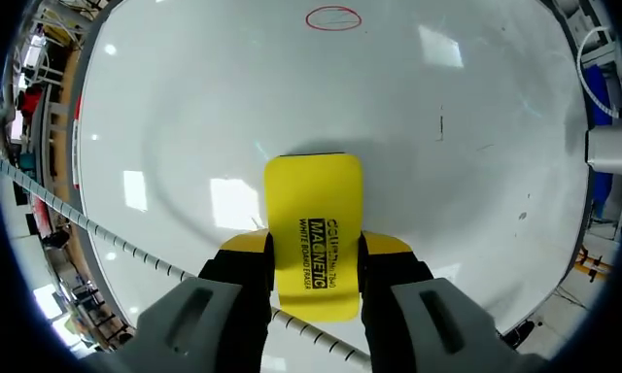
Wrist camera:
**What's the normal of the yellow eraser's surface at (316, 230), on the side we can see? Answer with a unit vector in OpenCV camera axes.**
(-0.02, 0.11, -0.99)

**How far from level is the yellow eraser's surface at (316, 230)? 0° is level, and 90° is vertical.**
4°

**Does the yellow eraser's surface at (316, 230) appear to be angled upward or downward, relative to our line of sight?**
Down

